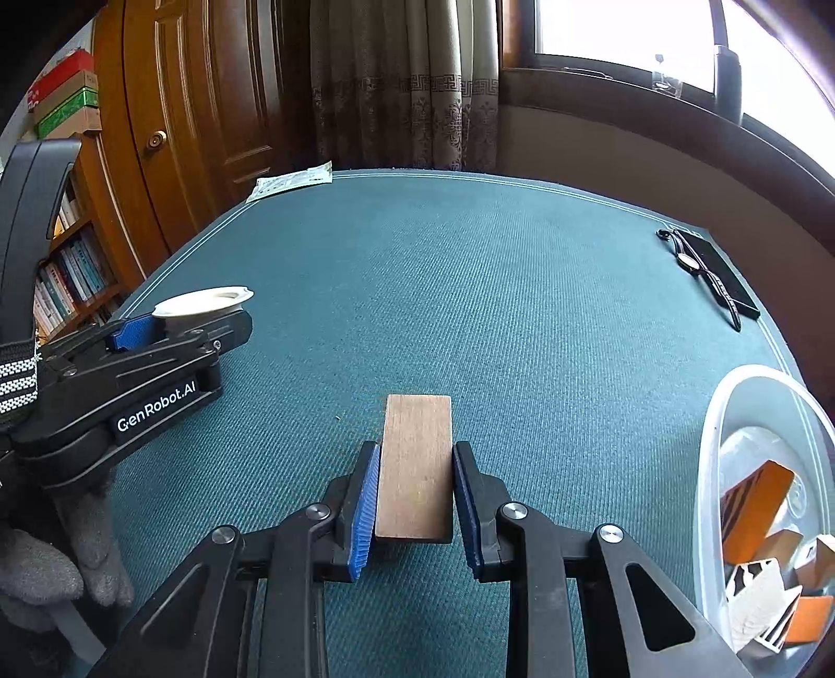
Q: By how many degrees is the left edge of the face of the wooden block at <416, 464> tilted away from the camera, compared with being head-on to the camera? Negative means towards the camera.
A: -1
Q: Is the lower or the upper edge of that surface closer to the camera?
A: Lower
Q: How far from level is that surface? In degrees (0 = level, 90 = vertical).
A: 4°
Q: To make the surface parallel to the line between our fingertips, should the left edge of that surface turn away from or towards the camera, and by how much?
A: Turn it away from the camera by 1°
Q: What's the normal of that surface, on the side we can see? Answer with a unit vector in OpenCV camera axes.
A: x=0.02, y=-0.74, z=-0.68
